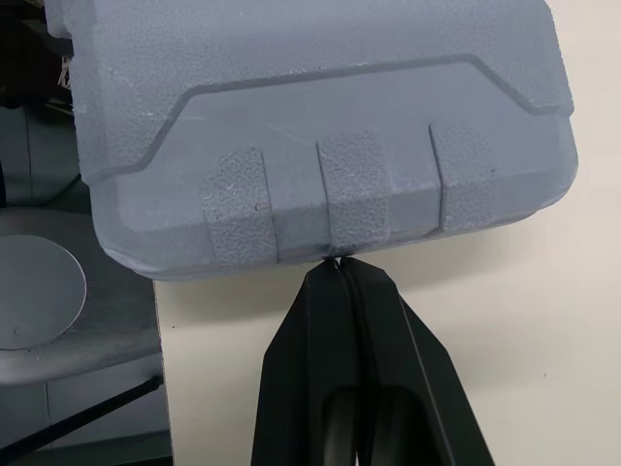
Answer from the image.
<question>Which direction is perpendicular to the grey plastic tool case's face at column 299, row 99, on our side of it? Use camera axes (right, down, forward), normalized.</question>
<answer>(0.11, -0.07, -0.99)</answer>
